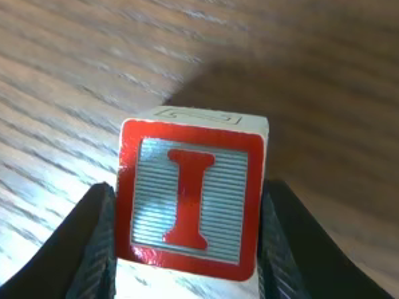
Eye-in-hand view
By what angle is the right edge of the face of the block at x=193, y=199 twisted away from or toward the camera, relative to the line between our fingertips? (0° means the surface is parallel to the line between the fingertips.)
11 degrees toward
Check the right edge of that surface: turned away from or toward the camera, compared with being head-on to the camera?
toward
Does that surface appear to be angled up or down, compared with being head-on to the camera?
down
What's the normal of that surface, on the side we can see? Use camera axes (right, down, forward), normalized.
(-0.14, 0.14, -0.98)
